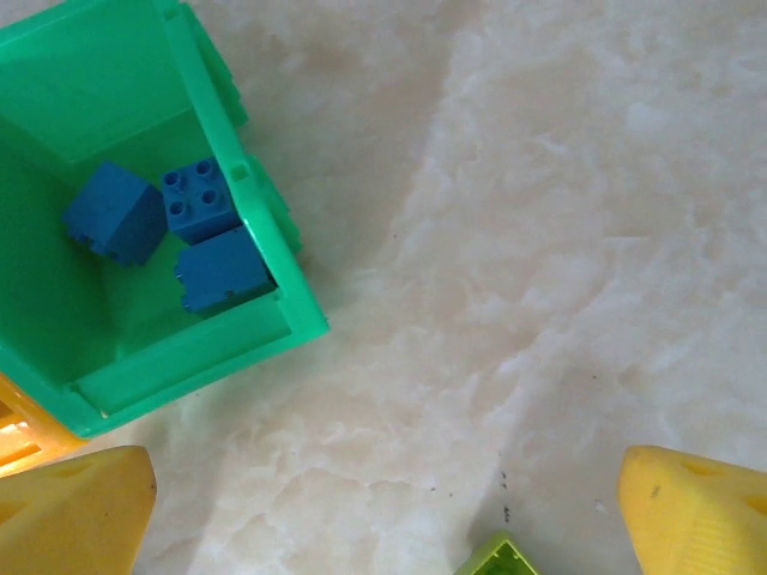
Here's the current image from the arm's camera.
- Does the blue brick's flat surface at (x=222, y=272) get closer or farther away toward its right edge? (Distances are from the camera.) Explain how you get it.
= Normal (right, down, forward): (-0.11, -0.24, -0.96)
Result: closer
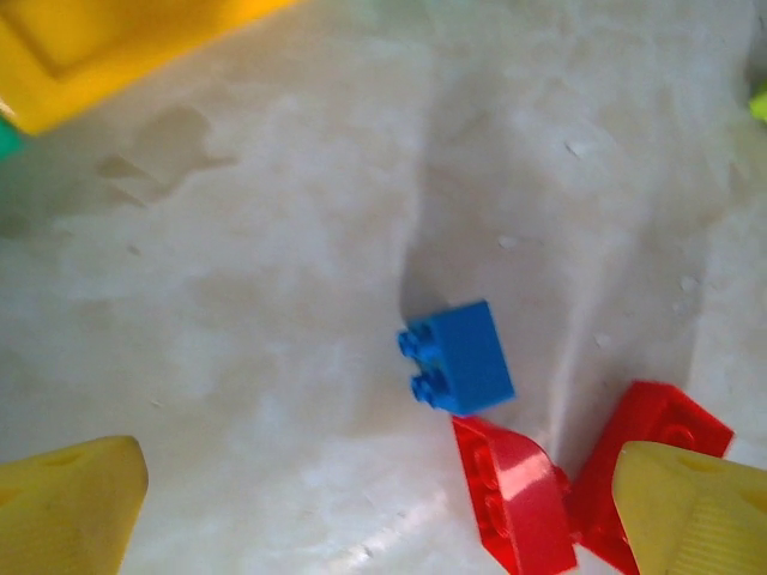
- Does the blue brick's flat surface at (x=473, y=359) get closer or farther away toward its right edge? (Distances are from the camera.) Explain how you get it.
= Normal (right, down, forward): (0.21, -0.11, -0.97)
Result: farther away
